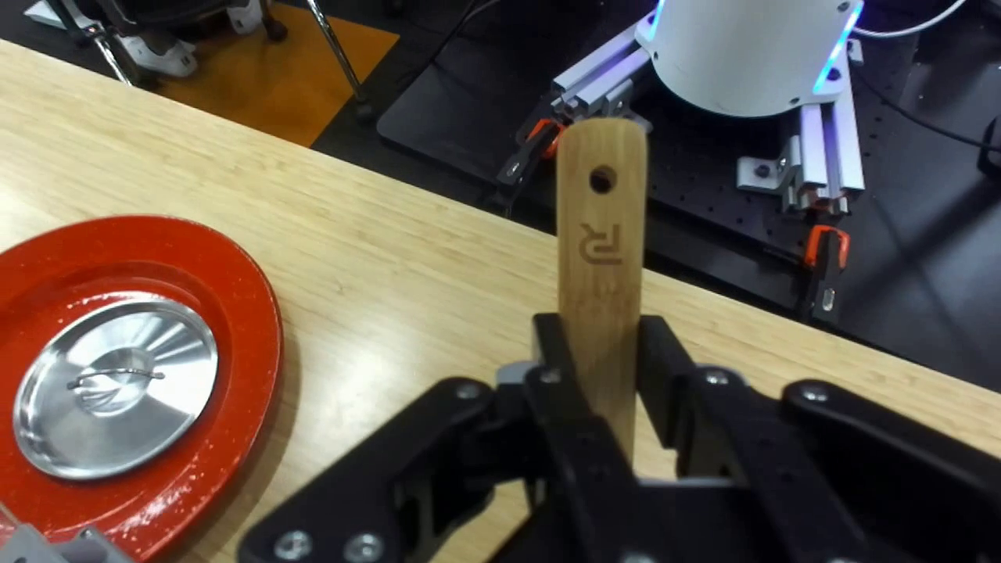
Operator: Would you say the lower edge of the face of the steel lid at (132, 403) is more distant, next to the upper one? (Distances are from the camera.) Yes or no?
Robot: no
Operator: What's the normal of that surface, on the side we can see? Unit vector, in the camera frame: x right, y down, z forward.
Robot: [0.01, -0.53, -0.84]
